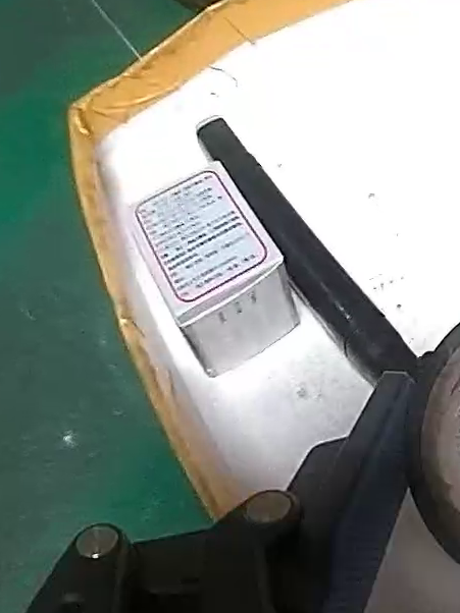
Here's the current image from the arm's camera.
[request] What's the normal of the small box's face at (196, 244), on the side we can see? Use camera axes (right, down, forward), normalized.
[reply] (-0.26, -0.50, -0.82)
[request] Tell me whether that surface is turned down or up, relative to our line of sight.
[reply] Up
